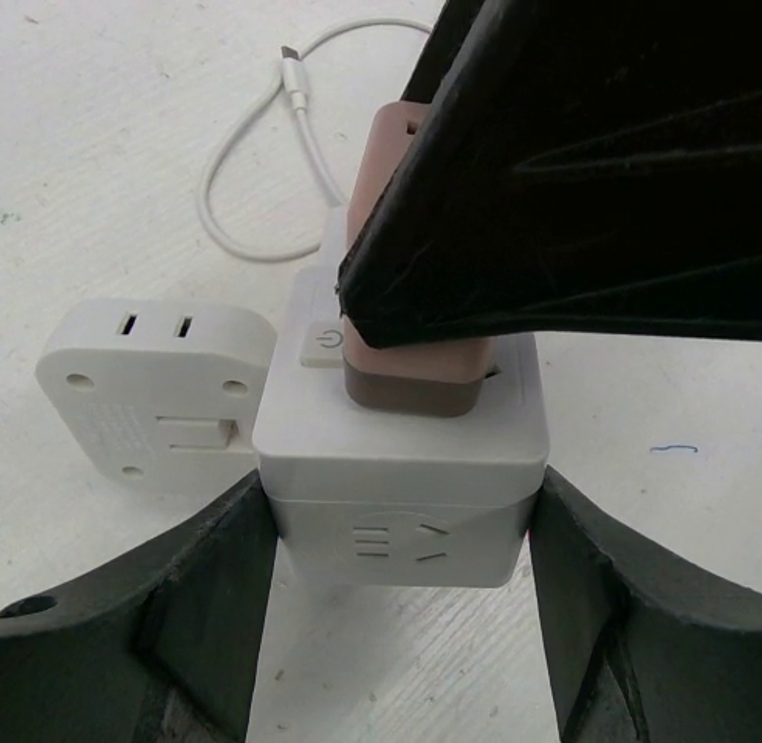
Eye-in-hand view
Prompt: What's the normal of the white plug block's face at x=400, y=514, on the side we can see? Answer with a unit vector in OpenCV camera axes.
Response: [-0.07, 0.72, -0.69]

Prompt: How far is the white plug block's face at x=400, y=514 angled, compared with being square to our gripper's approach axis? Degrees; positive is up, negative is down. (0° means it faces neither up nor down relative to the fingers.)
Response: 2

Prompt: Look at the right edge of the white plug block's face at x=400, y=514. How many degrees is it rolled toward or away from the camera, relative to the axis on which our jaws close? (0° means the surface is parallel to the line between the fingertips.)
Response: 1° toward

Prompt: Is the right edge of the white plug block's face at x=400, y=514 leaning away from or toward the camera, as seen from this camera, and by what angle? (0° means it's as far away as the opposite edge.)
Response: 5° toward

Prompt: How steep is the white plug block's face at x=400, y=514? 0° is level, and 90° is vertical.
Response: 65°

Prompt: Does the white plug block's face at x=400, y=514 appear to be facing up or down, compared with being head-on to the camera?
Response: down

